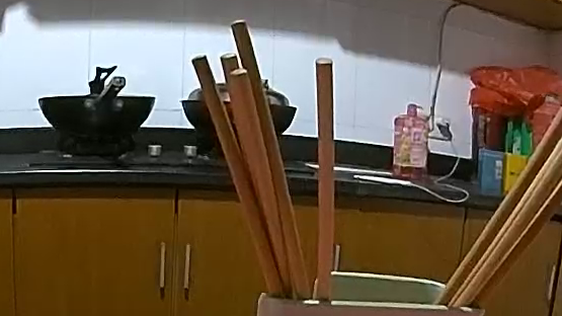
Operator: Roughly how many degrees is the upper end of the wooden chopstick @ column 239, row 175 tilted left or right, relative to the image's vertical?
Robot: 18 deg left
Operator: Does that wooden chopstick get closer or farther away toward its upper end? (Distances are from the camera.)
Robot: Closer
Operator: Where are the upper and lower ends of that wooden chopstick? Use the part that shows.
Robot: column 197, row 56 and column 277, row 297
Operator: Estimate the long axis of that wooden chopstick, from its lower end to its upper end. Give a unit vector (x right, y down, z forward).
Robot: [-0.27, -0.93, -0.25]
